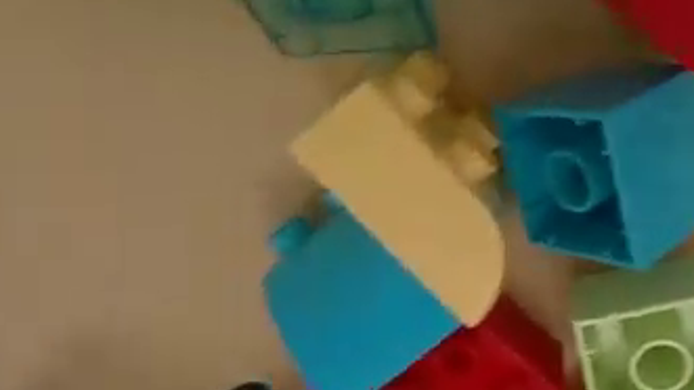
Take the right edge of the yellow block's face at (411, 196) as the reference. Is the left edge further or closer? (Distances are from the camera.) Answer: Further.
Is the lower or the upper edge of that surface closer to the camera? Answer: Upper.
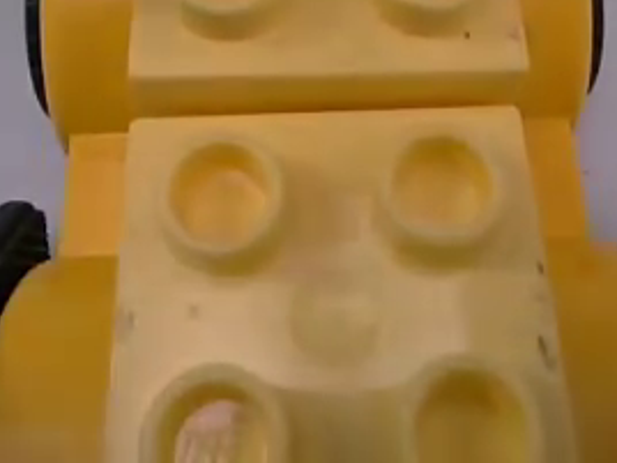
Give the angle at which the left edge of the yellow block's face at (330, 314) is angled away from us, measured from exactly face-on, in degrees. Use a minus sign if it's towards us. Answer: -1
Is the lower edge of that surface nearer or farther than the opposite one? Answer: Nearer.
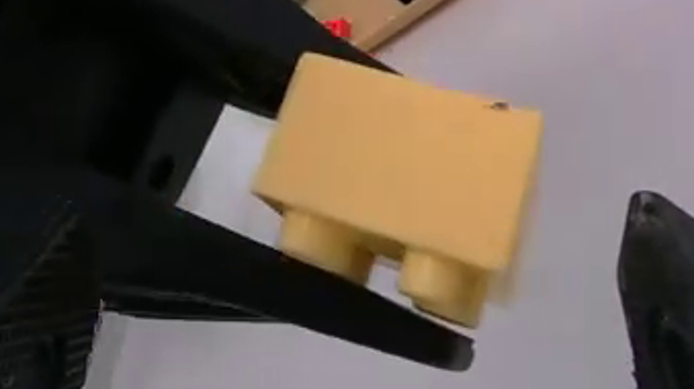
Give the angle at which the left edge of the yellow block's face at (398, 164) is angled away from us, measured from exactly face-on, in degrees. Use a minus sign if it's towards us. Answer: 6
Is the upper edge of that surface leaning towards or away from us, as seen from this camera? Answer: Away.
